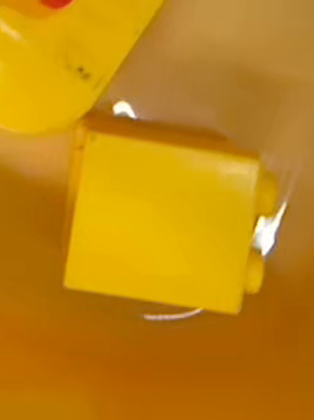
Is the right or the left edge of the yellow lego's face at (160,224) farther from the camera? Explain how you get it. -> Normal (right, down, forward): x=0.14, y=0.20, z=-0.97
Result: right
